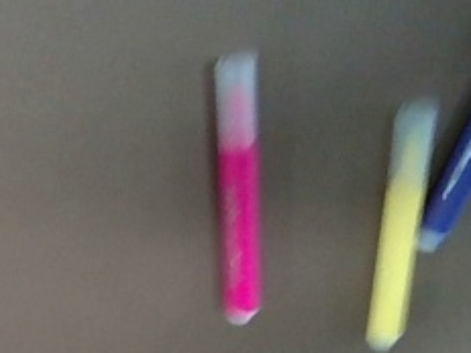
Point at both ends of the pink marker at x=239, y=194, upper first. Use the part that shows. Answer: x=235, y=55 and x=241, y=322
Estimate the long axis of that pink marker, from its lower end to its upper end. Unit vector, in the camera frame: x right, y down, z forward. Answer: x=-0.06, y=-0.86, z=-0.50
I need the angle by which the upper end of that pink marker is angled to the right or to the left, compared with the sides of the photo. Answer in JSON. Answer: {"direction": "left", "degrees": 1}
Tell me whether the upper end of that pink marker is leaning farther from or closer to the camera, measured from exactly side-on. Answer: closer
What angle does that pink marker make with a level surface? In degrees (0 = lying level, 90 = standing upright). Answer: 1 degree
